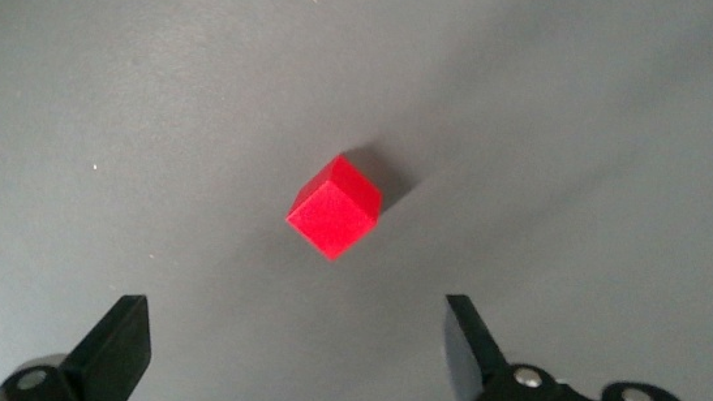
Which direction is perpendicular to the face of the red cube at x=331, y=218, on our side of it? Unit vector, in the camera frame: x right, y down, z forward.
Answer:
(-0.12, 0.41, -0.91)
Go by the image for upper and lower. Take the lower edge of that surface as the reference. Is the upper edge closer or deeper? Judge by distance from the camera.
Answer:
Closer.
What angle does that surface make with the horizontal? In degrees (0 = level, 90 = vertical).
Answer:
2 degrees.
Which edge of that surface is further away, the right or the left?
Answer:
The left edge.
